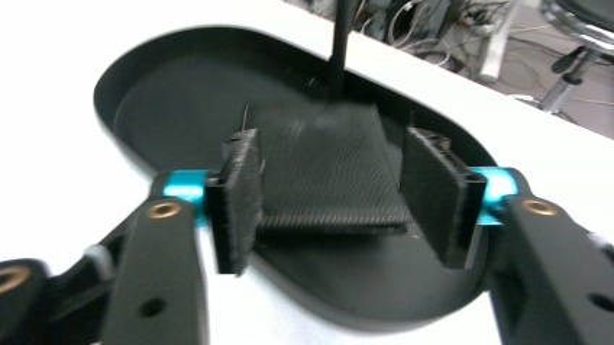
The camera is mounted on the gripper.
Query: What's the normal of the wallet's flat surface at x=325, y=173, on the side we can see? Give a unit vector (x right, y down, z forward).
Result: (-0.01, -0.57, -0.82)
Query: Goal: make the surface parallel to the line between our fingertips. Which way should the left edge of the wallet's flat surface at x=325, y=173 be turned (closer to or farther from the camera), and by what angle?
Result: turn it closer to the camera by 1 degree
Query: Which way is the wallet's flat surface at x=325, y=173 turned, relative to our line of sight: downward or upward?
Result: upward
